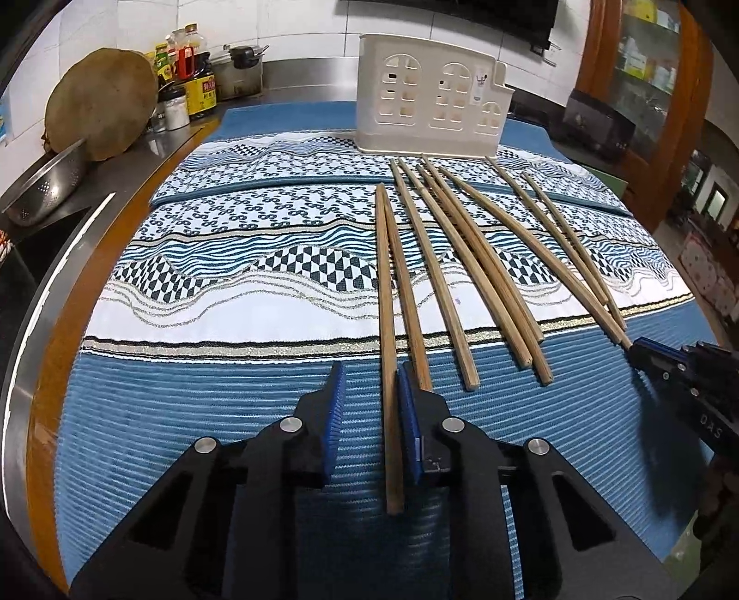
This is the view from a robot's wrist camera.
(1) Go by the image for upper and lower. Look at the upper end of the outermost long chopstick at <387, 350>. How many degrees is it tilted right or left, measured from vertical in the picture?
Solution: left by 3 degrees
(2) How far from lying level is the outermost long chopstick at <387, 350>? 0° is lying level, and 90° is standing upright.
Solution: 0 degrees
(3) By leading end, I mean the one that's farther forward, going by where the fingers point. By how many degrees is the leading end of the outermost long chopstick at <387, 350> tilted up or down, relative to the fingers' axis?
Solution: up by 36 degrees
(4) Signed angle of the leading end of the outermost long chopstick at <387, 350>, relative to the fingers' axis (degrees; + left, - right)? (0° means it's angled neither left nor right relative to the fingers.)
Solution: 1
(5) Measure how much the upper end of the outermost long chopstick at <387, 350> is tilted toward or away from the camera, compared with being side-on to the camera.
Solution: away by 42 degrees
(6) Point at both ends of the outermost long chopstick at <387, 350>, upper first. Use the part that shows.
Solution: <378, 184> and <394, 514>
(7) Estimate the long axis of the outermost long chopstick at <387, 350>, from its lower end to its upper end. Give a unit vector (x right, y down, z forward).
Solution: x=-0.01, y=-0.78, z=0.63
